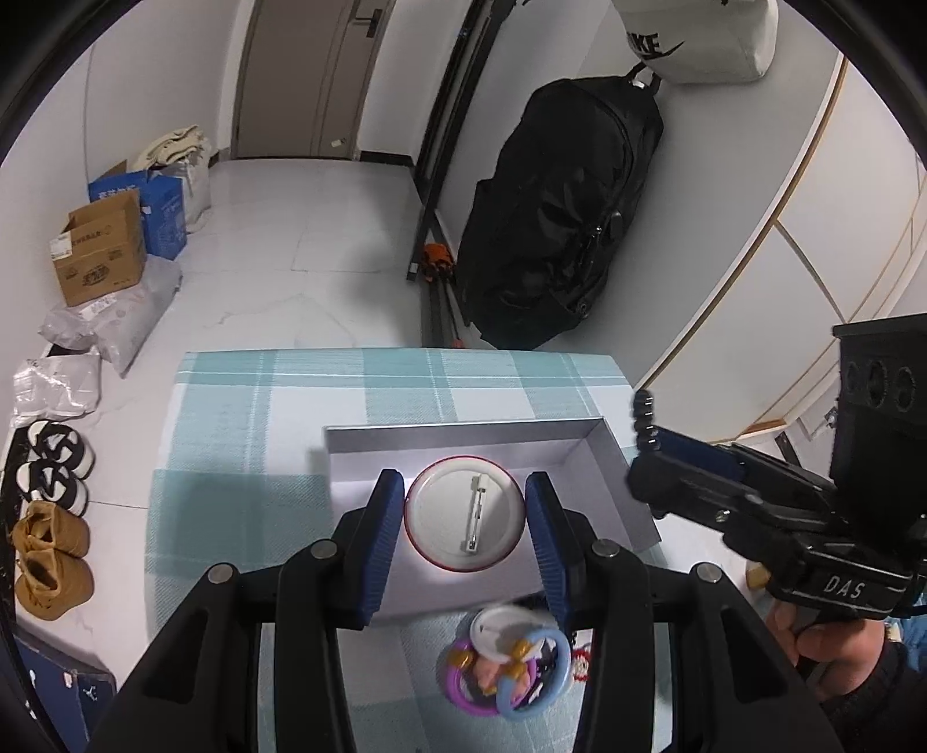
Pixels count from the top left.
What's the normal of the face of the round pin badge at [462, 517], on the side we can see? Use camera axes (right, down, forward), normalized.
[-0.02, -0.51, -0.86]
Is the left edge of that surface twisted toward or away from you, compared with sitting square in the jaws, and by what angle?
2 deg away
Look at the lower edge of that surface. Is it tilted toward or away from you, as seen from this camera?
toward
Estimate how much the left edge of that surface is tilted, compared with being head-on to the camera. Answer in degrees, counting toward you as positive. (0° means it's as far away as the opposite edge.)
-1
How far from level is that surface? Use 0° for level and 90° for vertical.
23 deg
